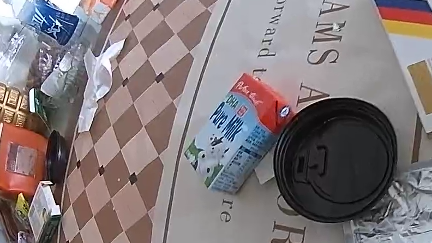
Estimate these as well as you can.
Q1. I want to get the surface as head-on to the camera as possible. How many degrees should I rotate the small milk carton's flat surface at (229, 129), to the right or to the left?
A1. Turn it 40° to the right.

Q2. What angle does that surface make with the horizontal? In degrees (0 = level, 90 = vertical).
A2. 2°.

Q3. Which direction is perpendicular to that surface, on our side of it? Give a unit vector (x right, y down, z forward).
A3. (-0.63, -0.35, -0.69)

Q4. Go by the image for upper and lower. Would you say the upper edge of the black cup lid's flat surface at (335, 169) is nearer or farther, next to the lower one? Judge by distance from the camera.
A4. Farther.

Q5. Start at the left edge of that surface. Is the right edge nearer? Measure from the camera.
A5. Yes.

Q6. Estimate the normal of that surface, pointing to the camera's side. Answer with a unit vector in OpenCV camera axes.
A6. (-0.60, -0.35, -0.72)

